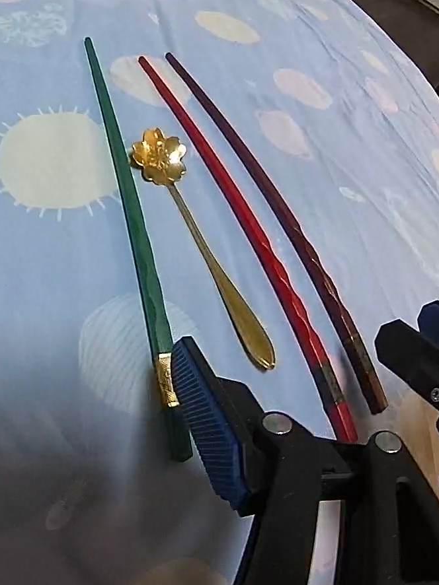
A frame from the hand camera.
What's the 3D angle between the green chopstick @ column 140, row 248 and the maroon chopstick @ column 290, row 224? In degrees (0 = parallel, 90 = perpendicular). 13°
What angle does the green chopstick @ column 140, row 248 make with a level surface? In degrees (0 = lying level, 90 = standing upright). 1°
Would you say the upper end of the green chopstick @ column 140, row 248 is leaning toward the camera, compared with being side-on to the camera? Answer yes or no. no
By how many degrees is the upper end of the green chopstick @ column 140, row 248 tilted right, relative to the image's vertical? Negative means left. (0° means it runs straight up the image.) -12
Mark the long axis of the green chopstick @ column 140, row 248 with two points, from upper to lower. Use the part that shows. column 86, row 37 and column 179, row 461
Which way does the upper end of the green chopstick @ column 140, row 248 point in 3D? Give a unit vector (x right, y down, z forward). [-0.26, -0.91, 0.31]
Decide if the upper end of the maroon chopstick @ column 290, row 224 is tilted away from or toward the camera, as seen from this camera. away from the camera
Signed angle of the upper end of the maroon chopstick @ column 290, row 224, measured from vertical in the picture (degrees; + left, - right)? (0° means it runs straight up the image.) 31
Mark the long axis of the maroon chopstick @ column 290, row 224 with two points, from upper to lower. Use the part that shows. column 166, row 54 and column 381, row 412
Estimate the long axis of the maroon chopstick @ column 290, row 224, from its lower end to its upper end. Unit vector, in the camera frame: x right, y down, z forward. [-0.45, -0.87, 0.20]
